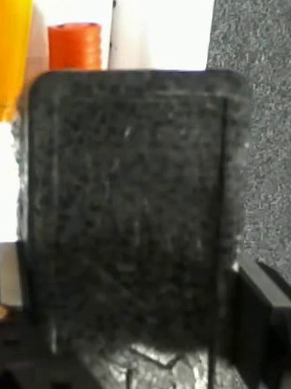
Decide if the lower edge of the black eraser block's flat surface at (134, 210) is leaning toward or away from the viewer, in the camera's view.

Away.

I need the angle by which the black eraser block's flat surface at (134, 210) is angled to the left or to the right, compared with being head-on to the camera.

13 deg right.

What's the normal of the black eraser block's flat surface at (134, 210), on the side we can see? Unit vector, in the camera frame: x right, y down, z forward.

(0.25, 0.12, -0.96)

